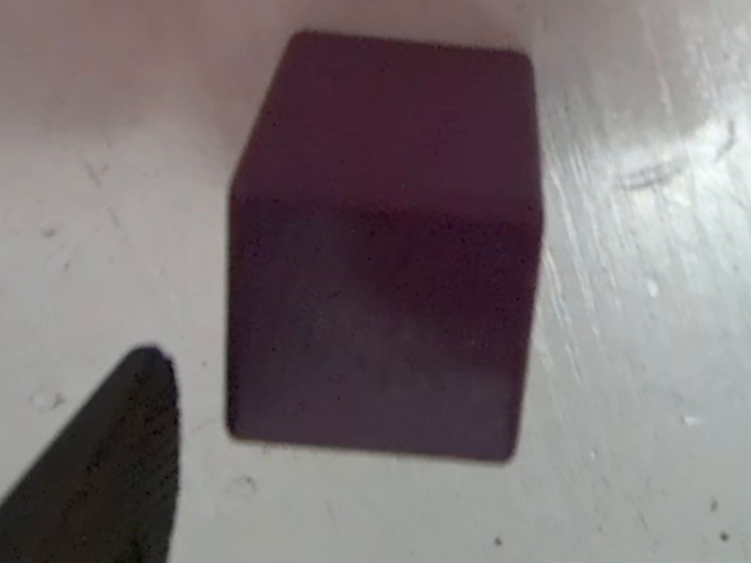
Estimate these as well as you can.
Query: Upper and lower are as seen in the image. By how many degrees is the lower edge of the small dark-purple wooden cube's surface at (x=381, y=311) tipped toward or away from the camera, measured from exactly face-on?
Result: away by 39°
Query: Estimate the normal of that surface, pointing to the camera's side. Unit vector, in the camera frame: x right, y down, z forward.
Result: [-0.09, 0.61, -0.78]
